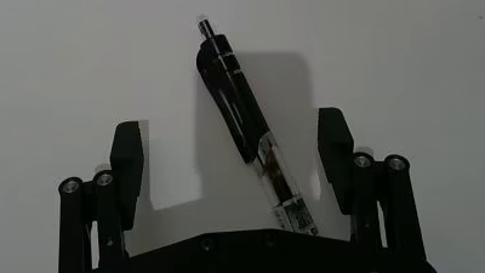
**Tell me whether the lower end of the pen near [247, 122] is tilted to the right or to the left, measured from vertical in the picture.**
Right

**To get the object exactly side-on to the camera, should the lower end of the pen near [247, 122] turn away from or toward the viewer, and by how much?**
Turn it toward the viewer by 1°

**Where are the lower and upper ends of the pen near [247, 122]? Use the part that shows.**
[304, 241] and [197, 19]

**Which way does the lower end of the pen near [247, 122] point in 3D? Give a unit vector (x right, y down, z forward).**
(0.44, 0.90, 0.03)

